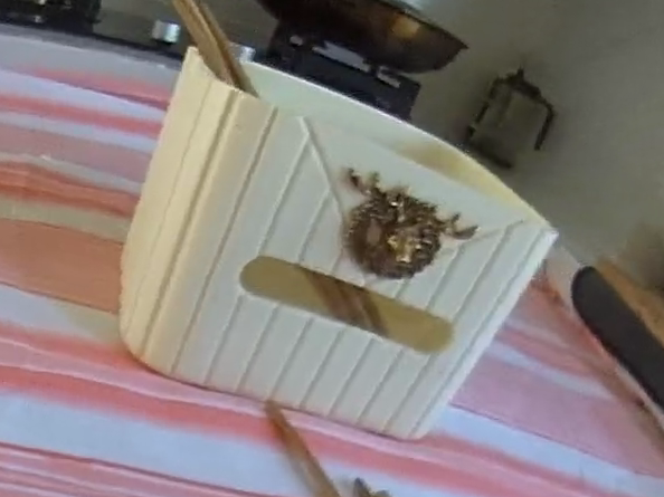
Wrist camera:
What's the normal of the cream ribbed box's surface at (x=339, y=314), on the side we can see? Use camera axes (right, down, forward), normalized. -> (0.22, 0.42, -0.88)
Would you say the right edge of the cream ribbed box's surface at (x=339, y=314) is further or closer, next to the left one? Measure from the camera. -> further
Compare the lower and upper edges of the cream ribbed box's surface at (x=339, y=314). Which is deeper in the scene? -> the lower edge
